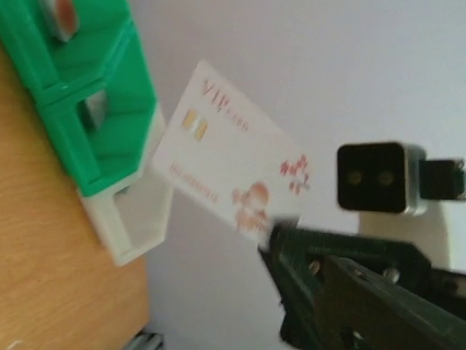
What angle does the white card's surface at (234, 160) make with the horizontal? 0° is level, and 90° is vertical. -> 40°.
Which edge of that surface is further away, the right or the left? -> The right edge.
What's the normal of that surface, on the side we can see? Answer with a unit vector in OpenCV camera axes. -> (0.69, -0.02, -0.73)
